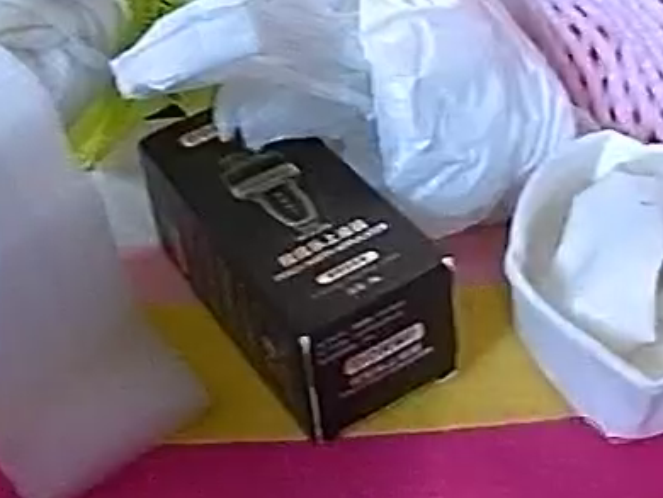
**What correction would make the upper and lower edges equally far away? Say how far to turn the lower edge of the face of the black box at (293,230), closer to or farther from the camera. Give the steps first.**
Normal (right, down, forward): (-0.10, -0.71, -0.70)
Result: turn it farther from the camera by 46 deg

